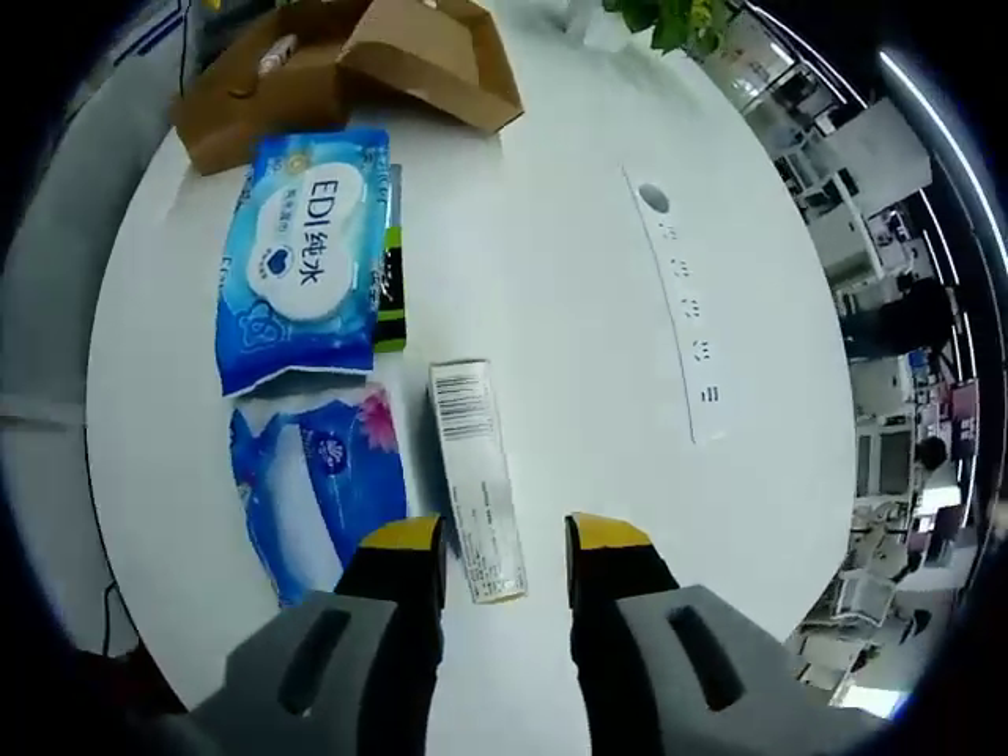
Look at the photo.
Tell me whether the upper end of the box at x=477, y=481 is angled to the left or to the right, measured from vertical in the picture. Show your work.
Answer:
Ends: upper x=456, y=361; lower x=502, y=600
Result: to the left
